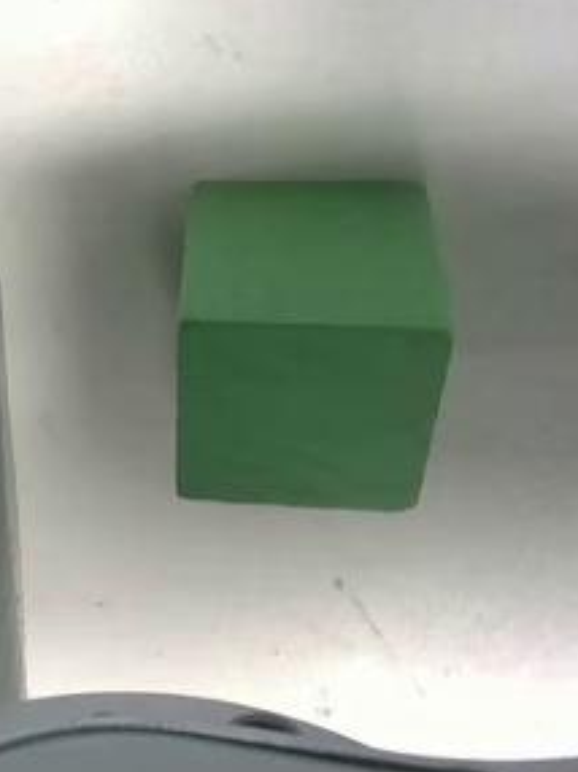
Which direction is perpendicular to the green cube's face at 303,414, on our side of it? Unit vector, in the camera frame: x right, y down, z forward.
[0.00, 0.64, -0.77]

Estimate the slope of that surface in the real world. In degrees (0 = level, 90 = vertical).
3°

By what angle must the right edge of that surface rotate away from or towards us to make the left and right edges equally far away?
turn it 1° towards us

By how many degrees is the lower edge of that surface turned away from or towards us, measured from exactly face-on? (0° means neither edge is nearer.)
41° away

